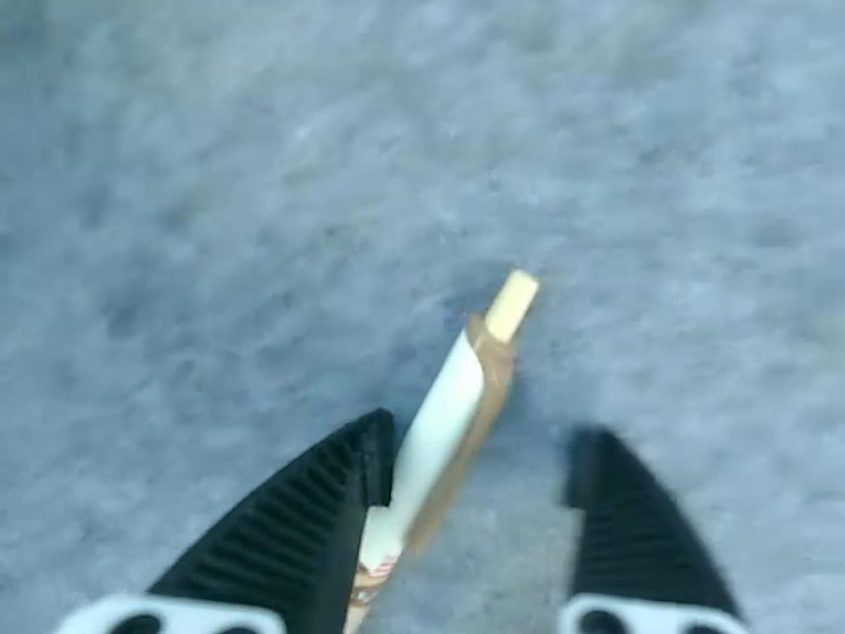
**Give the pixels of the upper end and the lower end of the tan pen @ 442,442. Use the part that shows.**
527,273 and 346,633

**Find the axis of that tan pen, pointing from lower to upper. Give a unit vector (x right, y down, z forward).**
(0.39, -0.86, -0.32)

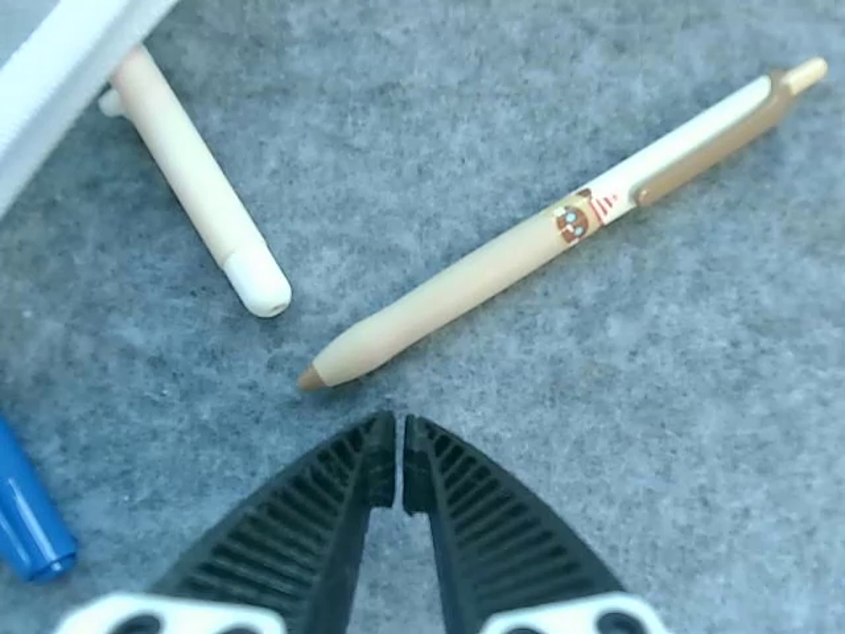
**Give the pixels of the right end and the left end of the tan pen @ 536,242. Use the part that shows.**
827,65 and 300,386

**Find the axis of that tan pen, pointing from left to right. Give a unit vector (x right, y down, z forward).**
(0.85, -0.52, 0.03)

